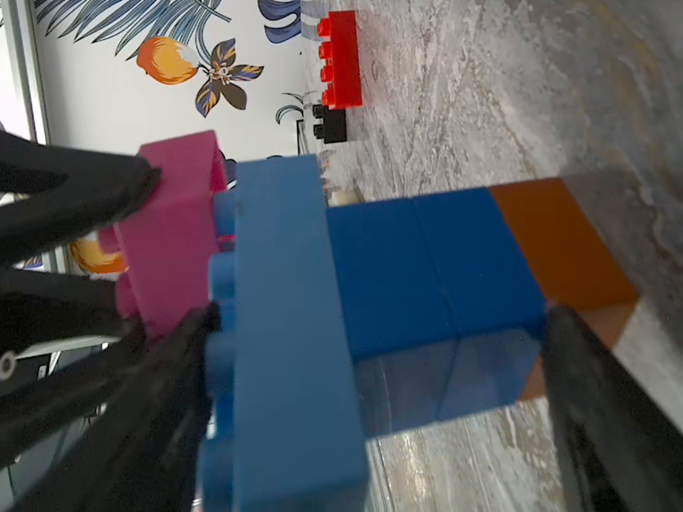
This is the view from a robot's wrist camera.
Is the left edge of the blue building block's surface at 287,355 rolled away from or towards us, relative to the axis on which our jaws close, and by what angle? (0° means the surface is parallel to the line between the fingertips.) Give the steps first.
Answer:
Normal (right, down, forward): (0.02, -0.63, -0.78)
Line between the fingertips: (1.00, 0.02, -0.08)
Result: 4 deg towards us.
